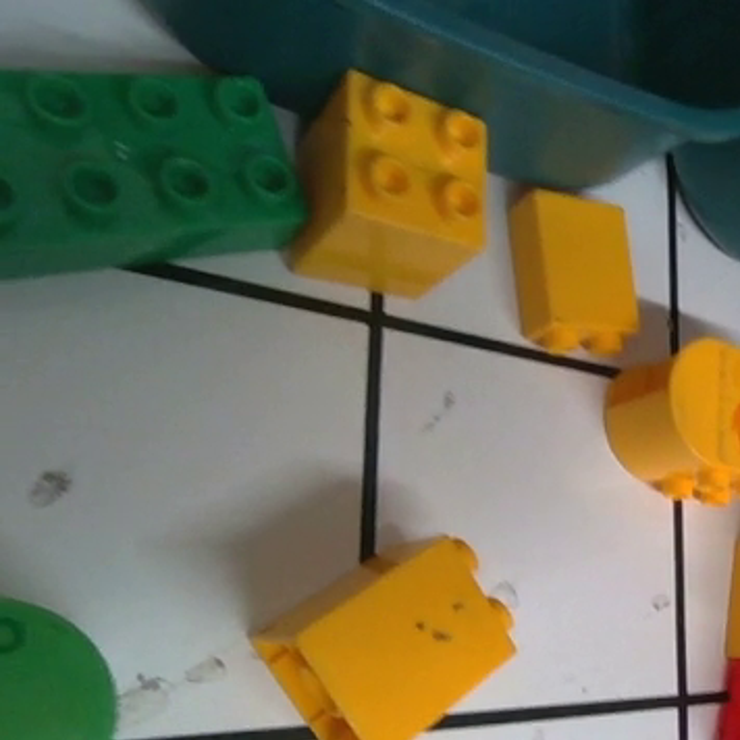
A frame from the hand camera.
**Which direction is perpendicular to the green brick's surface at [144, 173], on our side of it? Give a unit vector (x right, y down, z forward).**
[0.36, -0.25, -0.90]

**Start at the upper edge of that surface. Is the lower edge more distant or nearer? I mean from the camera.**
nearer

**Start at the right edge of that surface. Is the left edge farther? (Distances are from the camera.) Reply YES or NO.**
NO

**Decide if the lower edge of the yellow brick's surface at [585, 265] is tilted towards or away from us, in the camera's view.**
towards us

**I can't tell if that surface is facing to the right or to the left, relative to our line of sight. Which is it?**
to the right

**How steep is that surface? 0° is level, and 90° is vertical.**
2°

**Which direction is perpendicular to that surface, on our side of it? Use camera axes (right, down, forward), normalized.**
[0.33, -0.25, -0.91]

